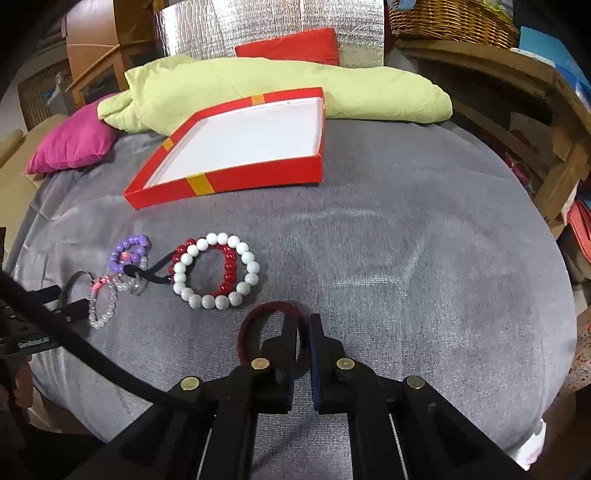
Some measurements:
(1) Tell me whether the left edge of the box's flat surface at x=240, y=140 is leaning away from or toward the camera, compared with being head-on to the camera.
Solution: Away.
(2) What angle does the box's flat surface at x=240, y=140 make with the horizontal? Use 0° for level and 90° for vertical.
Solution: 6°.
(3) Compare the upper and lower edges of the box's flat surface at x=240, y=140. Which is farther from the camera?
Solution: Upper.
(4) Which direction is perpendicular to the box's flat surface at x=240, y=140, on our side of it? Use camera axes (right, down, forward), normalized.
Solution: (-0.15, -0.58, -0.80)
